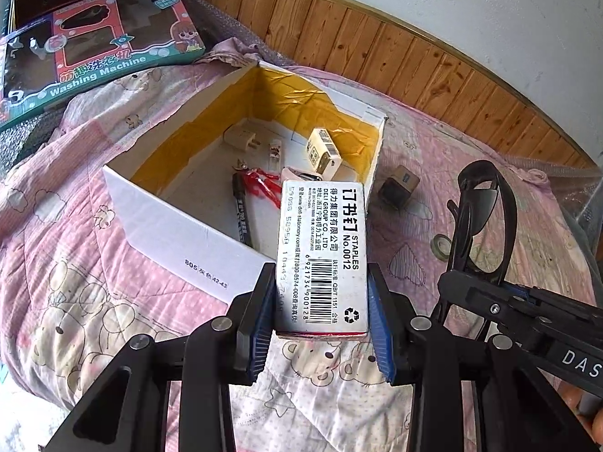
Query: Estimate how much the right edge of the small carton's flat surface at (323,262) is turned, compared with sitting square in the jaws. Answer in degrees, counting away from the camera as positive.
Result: 0
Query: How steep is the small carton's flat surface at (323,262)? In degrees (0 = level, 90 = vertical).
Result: 23°
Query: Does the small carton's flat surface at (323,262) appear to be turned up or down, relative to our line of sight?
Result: up
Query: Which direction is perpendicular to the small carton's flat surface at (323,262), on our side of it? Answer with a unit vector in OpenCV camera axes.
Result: x=-0.05, y=-0.37, z=-0.93
